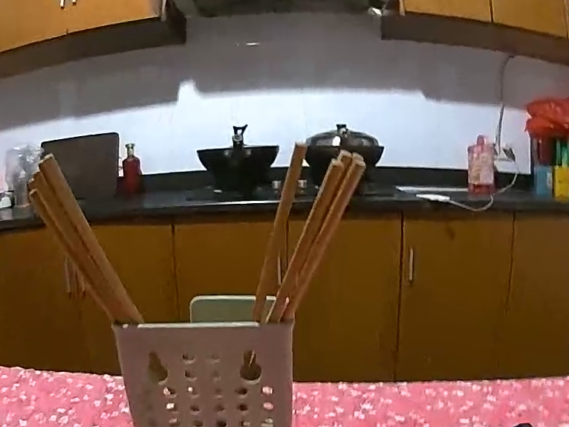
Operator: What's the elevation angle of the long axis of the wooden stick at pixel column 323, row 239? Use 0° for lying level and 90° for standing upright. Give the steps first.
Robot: Ends: upper column 362, row 157; lower column 285, row 323
Axis, lower to upper (right, down, forward): x=0.35, y=-0.86, z=-0.37
Up: x=-0.01, y=-0.99, z=-0.11
Result: 64 degrees.
